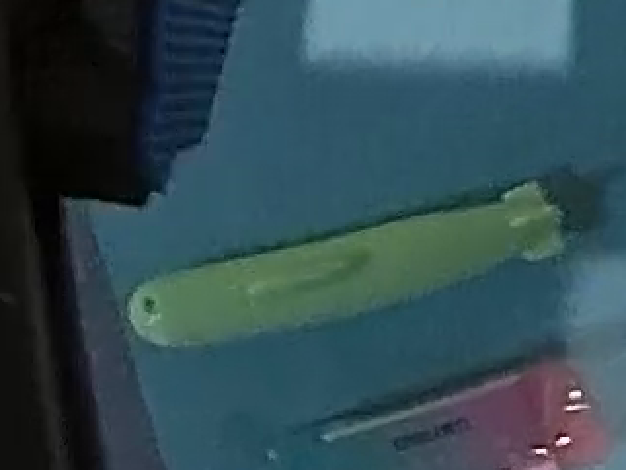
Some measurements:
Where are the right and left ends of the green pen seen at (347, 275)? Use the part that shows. (562, 211) and (128, 321)
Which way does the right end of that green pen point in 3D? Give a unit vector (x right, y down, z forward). (0.96, -0.28, -0.08)
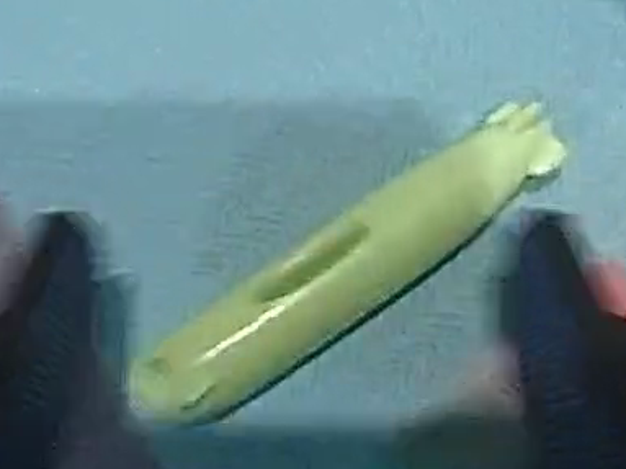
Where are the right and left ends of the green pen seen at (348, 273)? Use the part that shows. (551, 121) and (138, 415)
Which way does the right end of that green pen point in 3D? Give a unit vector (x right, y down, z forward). (0.81, -0.57, 0.12)
